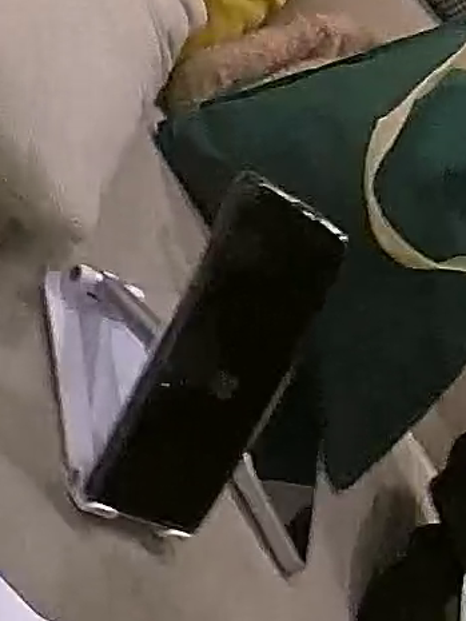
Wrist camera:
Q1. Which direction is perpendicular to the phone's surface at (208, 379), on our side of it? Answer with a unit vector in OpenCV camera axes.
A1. x=0.55, y=0.41, z=-0.72

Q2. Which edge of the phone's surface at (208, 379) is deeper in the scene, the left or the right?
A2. Right.

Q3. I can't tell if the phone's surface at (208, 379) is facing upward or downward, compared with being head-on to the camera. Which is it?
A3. Down.

